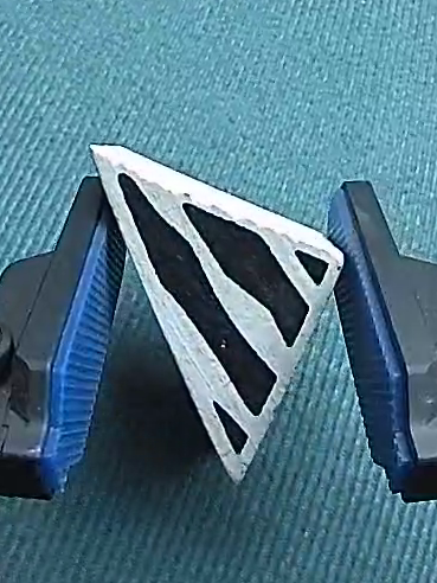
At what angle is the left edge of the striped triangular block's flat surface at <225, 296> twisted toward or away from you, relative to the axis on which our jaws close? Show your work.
Normal (right, down, forward): [-0.21, 0.14, -0.97]
Line between the fingertips: [1.00, 0.00, 0.01]
Result: 13° away from me
